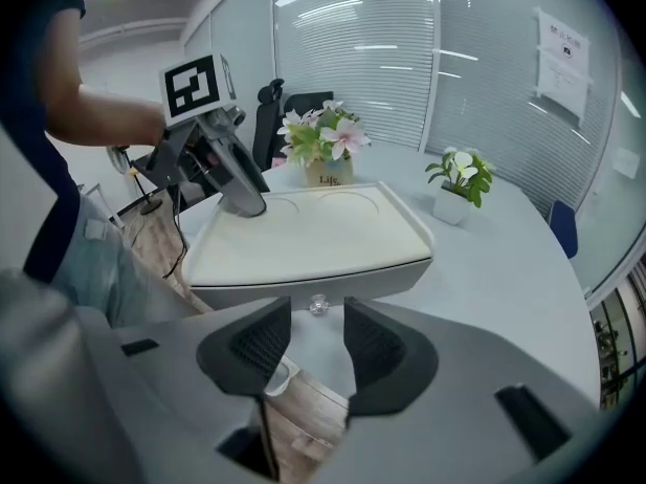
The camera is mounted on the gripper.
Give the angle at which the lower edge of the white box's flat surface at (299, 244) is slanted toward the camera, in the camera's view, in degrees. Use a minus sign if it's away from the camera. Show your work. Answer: Normal (right, down, forward): x=-0.01, y=-0.68, z=-0.73
Result: 42
